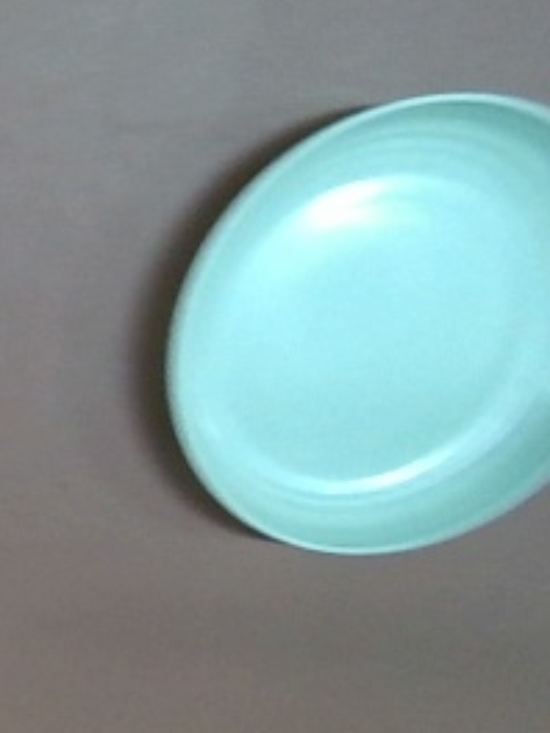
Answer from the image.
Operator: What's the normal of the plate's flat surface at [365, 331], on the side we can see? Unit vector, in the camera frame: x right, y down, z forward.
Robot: x=0.47, y=0.19, z=-0.86
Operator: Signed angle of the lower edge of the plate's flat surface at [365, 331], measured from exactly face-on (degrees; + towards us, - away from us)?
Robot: -11
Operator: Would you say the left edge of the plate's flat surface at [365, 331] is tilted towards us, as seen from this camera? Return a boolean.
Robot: true
